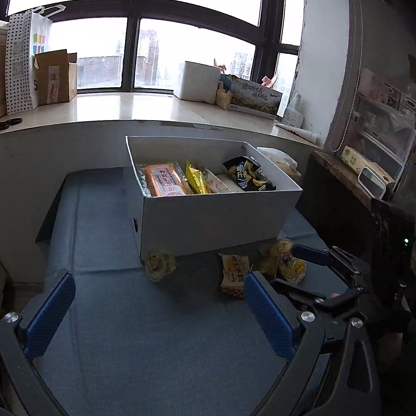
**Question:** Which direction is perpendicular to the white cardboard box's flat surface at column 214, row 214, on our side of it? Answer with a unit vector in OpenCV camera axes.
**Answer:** x=0.41, y=0.63, z=-0.66

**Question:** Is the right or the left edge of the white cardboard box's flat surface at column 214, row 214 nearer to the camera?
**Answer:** Left.

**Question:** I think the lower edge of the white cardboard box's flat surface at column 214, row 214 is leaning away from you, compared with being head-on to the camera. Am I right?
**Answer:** Yes.

